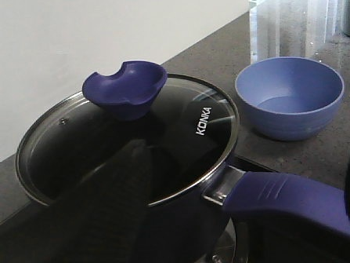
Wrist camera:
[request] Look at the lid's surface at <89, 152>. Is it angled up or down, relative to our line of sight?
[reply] up
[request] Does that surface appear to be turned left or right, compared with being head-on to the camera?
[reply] left
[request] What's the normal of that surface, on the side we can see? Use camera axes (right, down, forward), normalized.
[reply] x=-0.17, y=-0.75, z=-0.63
